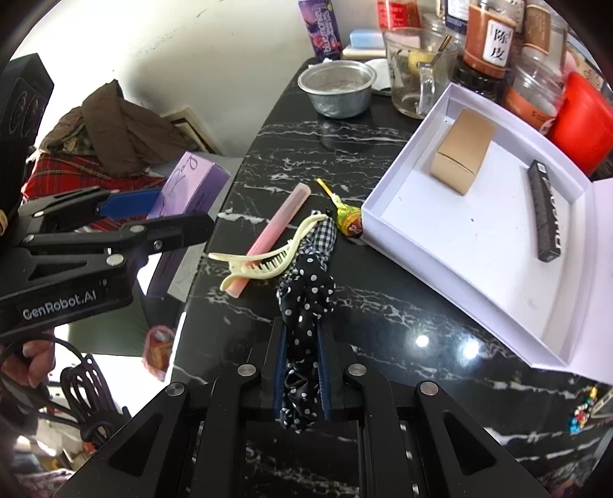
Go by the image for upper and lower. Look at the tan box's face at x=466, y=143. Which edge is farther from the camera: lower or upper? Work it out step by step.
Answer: Normal (right, down, forward): (-0.26, -0.34, -0.90)
Result: The upper edge.
